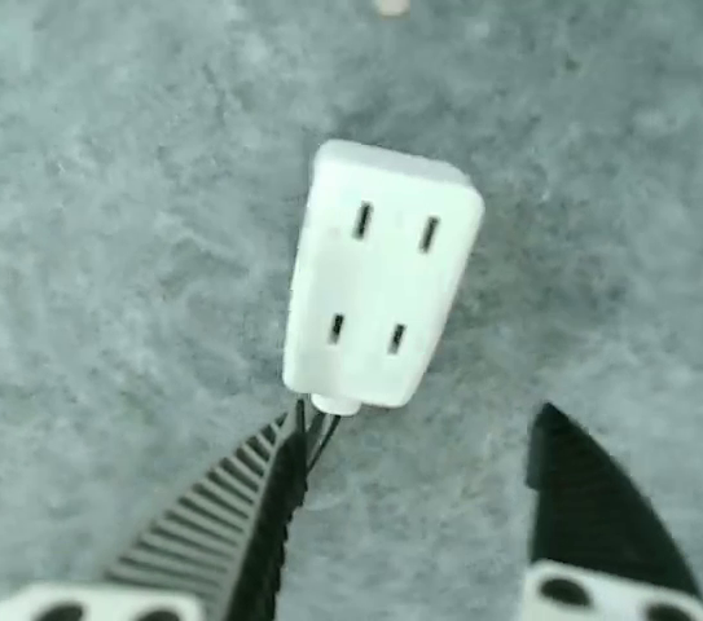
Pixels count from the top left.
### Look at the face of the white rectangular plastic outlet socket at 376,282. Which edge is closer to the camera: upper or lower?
Upper.

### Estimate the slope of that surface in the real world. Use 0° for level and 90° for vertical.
6 degrees.

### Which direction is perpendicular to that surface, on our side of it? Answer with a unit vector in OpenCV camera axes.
x=-0.02, y=0.44, z=-0.90

